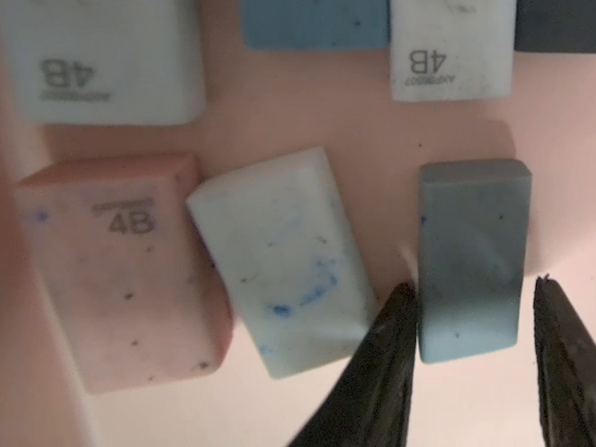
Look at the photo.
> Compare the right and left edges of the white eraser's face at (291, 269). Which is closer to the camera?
The right edge.
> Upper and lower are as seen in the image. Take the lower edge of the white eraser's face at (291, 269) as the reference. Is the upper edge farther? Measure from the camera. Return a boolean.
False
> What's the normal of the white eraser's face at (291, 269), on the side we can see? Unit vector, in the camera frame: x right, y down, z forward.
(-0.20, 0.49, -0.85)
